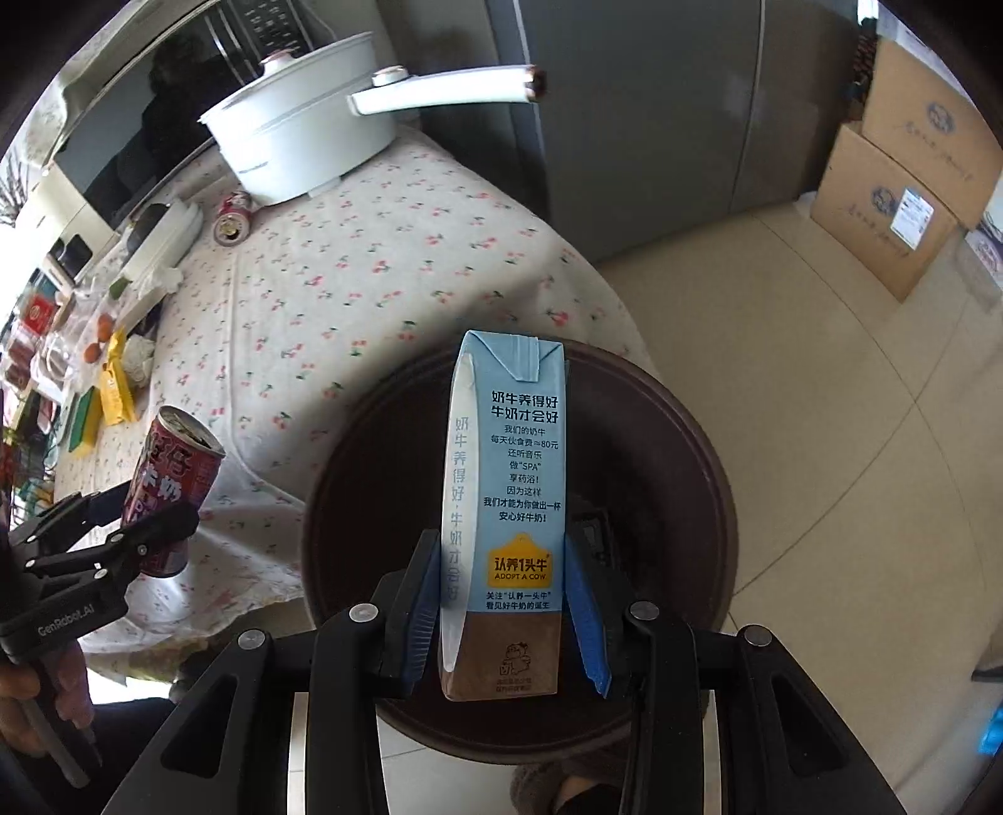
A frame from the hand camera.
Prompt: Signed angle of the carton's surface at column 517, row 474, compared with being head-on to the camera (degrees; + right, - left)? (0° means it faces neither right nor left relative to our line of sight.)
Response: 15

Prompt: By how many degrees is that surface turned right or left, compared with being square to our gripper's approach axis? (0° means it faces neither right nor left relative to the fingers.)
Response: 15° right

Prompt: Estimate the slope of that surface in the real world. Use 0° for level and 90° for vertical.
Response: 22°

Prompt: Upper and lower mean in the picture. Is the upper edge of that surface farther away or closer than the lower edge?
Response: farther away

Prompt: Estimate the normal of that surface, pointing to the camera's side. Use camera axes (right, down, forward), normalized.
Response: [0.22, -0.38, -0.90]

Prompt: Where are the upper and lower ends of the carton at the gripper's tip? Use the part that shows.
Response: column 503, row 330 and column 508, row 704

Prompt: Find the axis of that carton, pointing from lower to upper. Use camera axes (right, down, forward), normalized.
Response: [-0.01, -0.93, 0.36]

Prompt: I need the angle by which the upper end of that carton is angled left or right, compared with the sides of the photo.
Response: 1° left

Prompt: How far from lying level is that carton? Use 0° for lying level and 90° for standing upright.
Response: 3°

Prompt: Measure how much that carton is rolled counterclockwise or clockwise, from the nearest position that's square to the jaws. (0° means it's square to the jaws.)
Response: 1° counterclockwise

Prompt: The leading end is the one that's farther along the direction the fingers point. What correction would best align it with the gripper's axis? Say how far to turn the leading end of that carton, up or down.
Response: turn it 59° down

